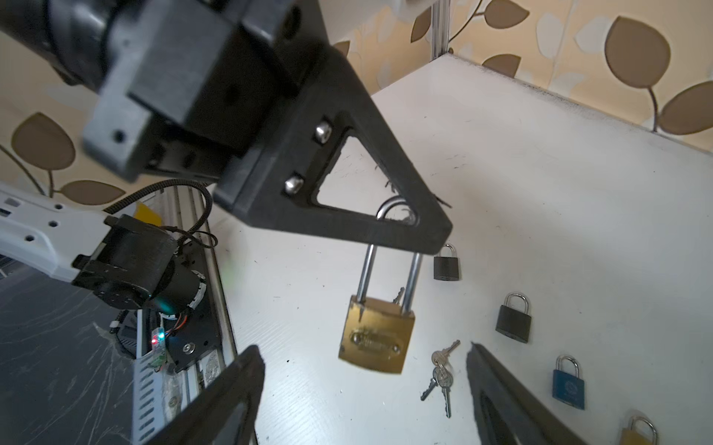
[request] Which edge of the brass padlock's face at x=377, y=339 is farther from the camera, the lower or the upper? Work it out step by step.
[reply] Normal (right, down, forward): [0.02, 0.12, -0.99]
Result: The lower edge.
